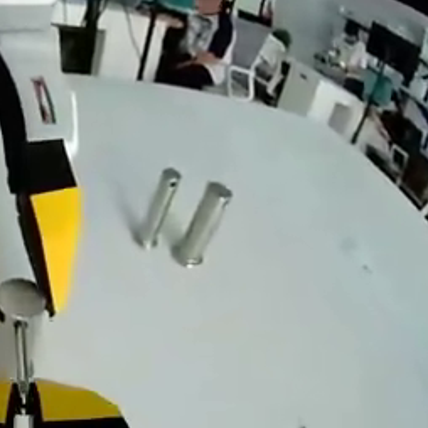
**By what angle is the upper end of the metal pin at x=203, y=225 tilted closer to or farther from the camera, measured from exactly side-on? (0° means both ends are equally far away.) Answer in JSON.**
{"direction": "closer", "degrees": 31}

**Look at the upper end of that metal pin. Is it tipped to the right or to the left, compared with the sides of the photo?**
Right

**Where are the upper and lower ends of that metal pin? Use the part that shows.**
x=222, y=185 and x=183, y=264

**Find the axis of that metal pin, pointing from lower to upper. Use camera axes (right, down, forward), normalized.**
x=0.41, y=-0.78, z=-0.47

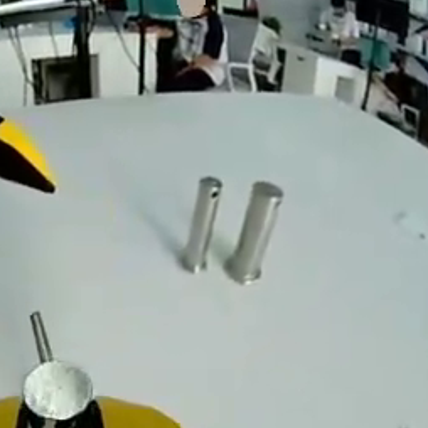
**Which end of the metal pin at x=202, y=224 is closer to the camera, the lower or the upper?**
The upper end

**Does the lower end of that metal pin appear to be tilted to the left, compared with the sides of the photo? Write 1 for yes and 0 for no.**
1

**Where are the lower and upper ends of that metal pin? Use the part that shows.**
x=191, y=271 and x=211, y=177

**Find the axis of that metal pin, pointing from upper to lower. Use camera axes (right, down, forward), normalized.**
x=-0.20, y=0.83, z=0.52

